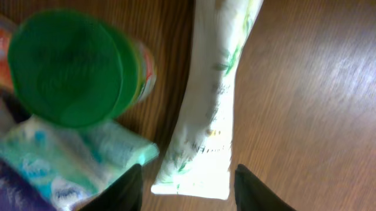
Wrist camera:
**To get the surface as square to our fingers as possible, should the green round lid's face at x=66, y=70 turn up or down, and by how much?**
Turn it down by 13°.

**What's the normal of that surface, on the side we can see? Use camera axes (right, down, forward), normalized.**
(-0.04, 0.20, -0.98)

